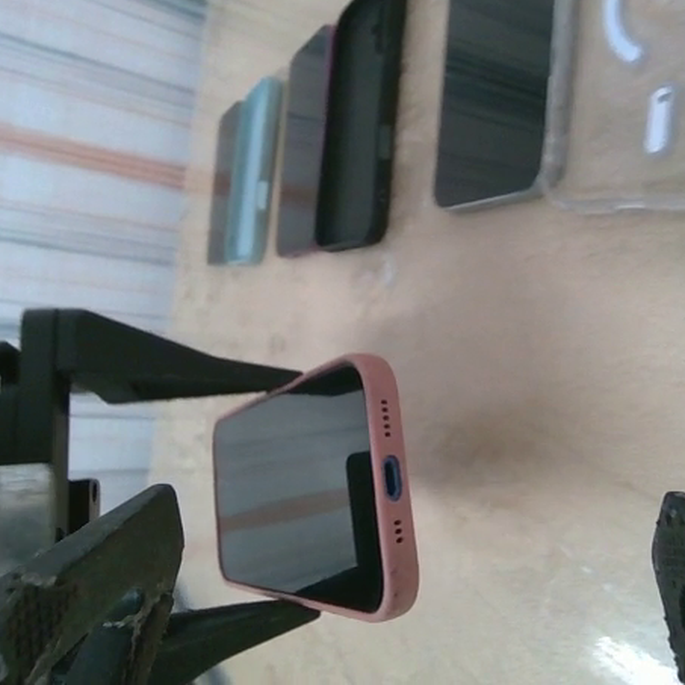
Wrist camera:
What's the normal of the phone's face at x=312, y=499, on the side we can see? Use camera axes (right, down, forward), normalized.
x=-0.87, y=-0.05, z=-0.49
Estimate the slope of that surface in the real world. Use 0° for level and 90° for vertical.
3 degrees
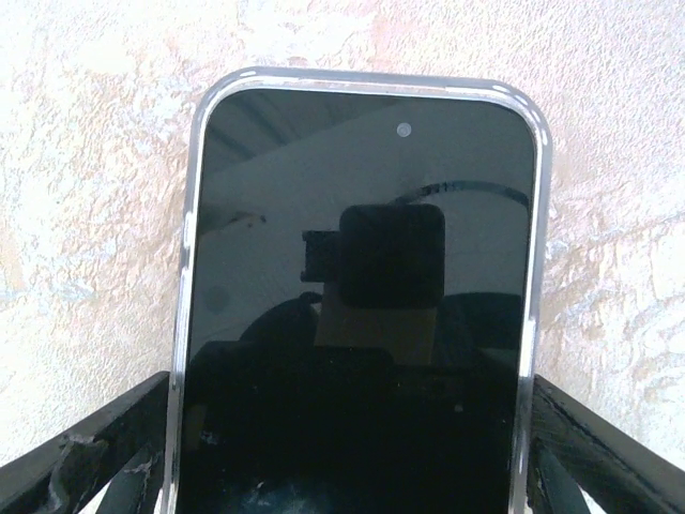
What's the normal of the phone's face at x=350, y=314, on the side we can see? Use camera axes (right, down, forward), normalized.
x=0.00, y=-0.03, z=-1.00
